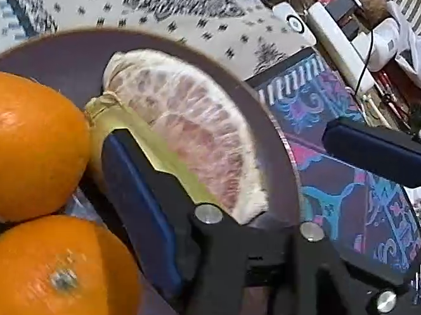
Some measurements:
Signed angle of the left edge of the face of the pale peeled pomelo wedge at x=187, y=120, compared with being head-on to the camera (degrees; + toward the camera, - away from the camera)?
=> 7
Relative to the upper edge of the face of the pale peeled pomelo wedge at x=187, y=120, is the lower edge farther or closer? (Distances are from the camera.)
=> Closer.
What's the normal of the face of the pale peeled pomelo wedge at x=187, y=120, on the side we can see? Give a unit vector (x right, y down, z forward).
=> [0.19, -0.15, -0.97]
